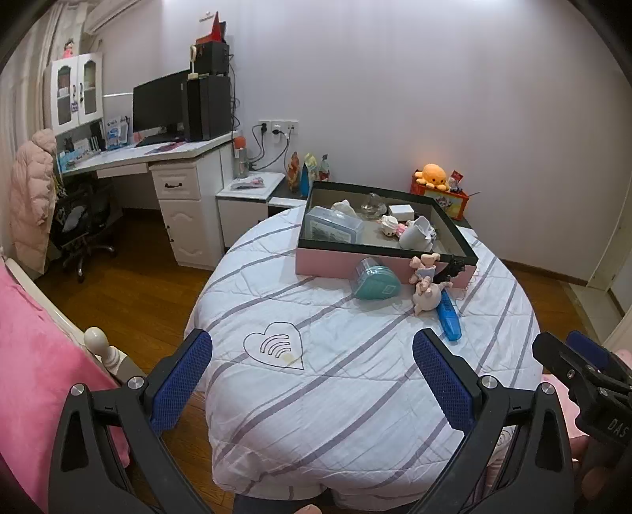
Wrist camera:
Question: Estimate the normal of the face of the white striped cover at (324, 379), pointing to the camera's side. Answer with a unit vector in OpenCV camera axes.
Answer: [0.07, -0.78, -0.62]

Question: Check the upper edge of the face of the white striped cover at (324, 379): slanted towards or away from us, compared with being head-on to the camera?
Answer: Away

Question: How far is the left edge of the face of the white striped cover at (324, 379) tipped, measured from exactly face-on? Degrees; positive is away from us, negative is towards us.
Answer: -6

